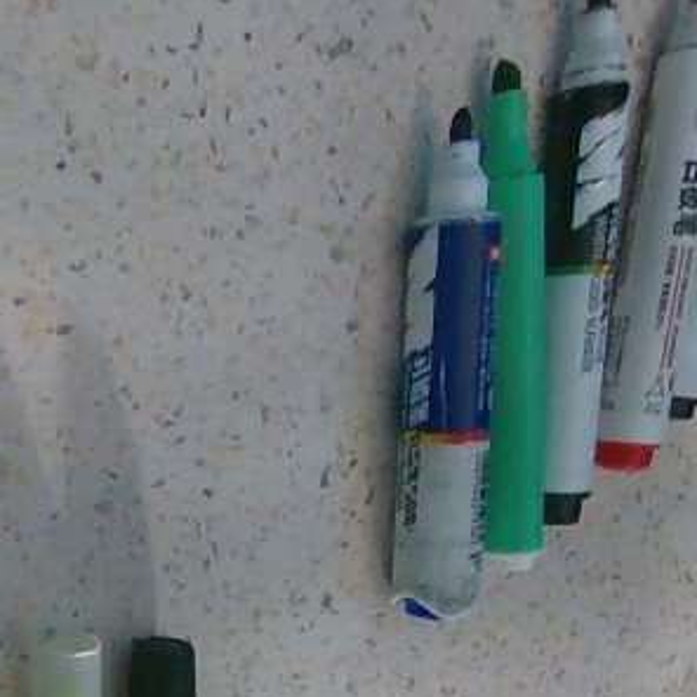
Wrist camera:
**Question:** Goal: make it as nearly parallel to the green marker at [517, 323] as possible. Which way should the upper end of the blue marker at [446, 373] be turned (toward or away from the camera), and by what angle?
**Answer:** Turn it 6° toward the camera.

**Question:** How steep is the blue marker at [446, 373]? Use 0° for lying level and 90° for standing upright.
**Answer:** 2°.

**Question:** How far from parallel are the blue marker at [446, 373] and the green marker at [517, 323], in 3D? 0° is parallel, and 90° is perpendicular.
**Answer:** 7°.

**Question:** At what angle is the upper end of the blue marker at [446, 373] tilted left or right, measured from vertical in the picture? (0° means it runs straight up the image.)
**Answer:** 3° right.

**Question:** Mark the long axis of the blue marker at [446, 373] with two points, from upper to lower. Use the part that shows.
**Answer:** [461, 109] and [432, 618]

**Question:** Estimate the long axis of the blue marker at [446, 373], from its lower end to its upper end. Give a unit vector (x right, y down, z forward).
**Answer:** x=0.00, y=-1.00, z=0.01

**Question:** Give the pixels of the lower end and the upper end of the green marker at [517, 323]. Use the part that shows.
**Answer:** [519, 568] and [515, 58]

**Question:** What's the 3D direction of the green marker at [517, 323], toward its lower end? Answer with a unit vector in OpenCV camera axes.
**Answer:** x=0.08, y=0.99, z=0.09

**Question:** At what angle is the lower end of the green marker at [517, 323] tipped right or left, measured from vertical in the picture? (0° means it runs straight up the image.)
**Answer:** 0°.

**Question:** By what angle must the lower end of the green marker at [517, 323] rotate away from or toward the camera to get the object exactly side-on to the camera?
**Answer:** Turn it 5° toward the camera.

